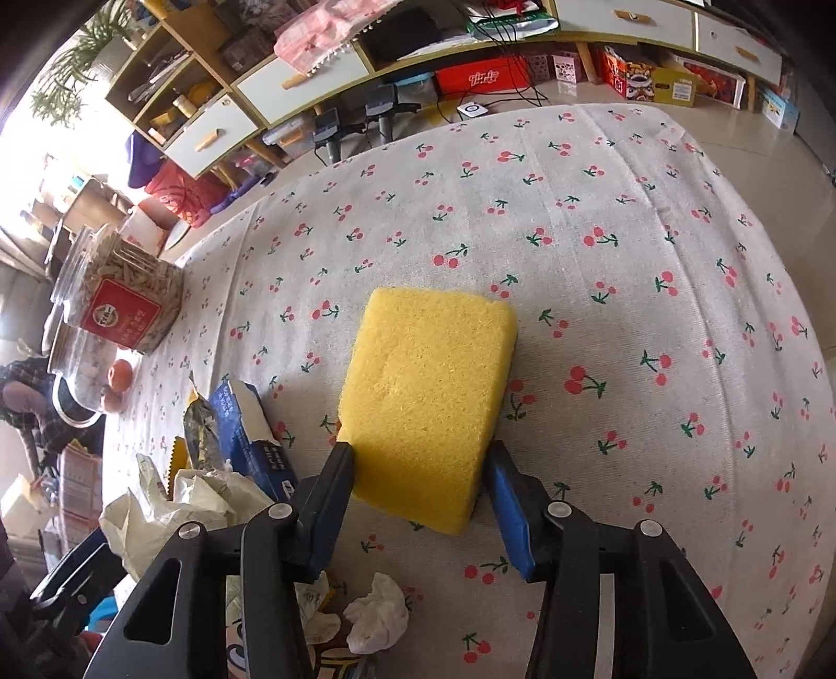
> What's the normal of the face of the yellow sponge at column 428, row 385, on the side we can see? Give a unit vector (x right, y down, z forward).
x=-0.33, y=-0.29, z=-0.90
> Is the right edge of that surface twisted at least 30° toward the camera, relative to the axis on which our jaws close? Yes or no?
No
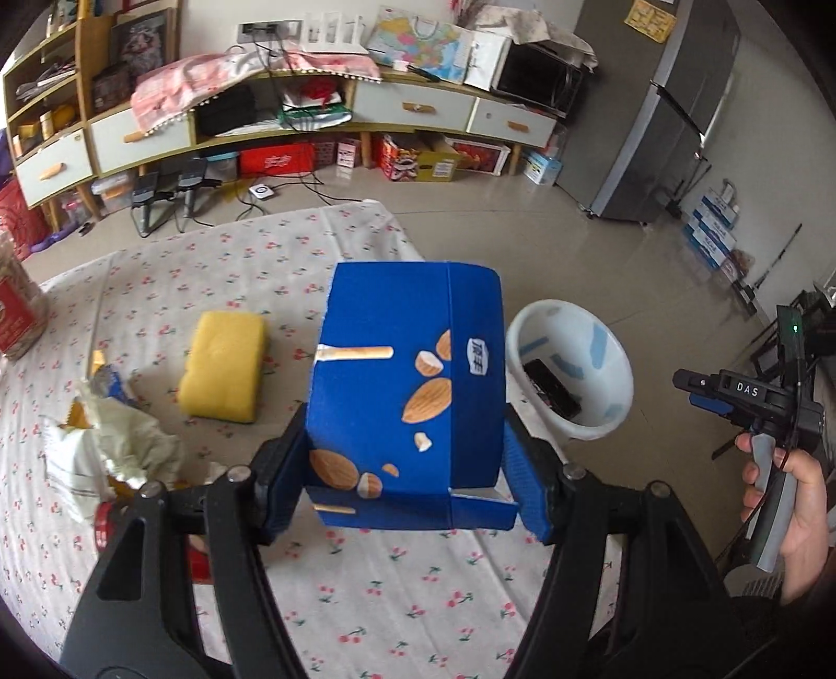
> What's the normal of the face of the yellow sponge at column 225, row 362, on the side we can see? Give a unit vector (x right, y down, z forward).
x=0.24, y=-0.54, z=-0.81
